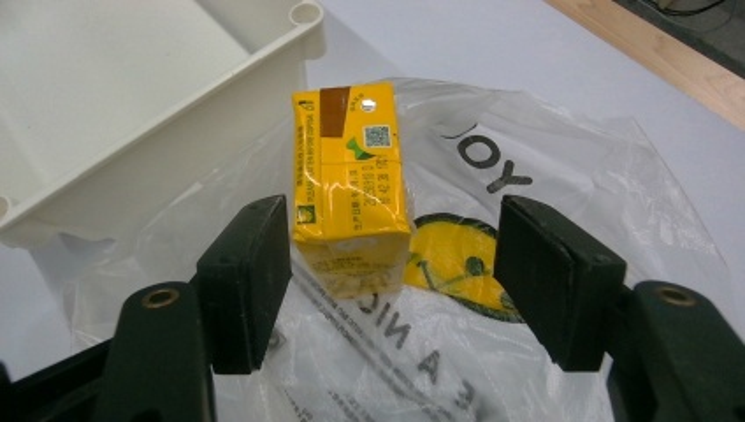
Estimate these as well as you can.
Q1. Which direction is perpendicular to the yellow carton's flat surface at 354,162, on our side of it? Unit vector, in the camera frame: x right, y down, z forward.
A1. (-0.01, -0.39, -0.92)

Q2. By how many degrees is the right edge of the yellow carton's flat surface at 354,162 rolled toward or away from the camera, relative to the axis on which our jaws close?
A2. 1° toward the camera

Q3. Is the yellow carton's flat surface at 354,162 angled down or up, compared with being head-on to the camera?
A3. Up

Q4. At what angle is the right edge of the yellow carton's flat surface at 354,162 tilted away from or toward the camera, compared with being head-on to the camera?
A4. 3° toward the camera

